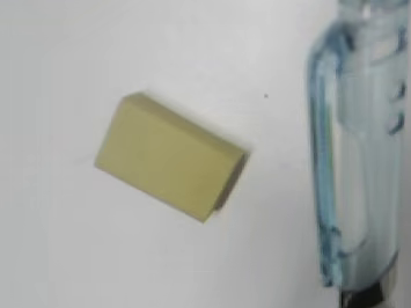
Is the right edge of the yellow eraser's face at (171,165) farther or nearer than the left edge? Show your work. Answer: Normal (right, down, forward): (-0.29, 0.22, -0.93)
Result: nearer
